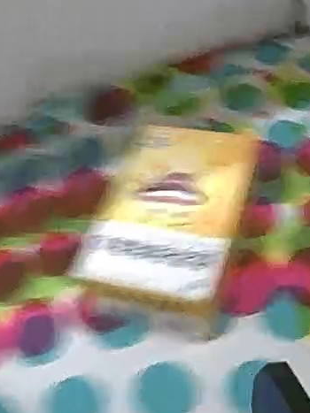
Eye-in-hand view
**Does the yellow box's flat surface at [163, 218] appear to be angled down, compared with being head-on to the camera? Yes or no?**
no

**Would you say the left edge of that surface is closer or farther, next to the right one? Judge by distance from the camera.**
farther

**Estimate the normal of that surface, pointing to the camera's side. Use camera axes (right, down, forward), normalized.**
x=-0.15, y=-0.65, z=-0.75

